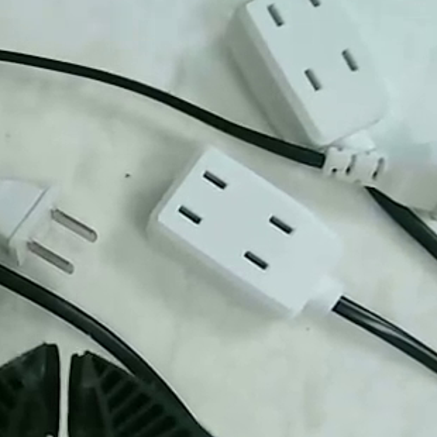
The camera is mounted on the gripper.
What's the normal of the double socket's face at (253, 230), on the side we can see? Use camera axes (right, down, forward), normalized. (0.16, -0.27, -0.95)
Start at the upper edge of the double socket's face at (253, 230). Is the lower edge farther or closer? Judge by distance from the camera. closer
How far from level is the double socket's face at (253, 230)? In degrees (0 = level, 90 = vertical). 2 deg
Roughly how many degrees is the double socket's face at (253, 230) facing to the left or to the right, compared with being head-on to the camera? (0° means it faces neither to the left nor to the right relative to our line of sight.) 13 deg to the right
